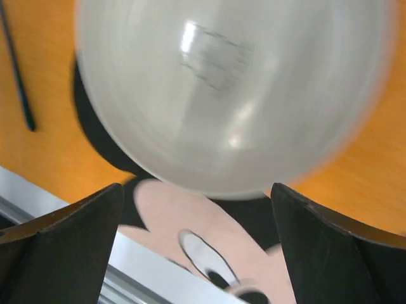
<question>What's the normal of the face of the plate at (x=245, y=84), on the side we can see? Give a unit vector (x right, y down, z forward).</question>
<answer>x=-0.34, y=0.34, z=-0.88</answer>
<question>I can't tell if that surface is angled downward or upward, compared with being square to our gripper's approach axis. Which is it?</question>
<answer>Up</answer>
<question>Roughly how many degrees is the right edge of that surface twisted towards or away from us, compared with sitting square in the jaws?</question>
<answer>20° towards</answer>
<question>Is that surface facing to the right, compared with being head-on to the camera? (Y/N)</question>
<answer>N</answer>
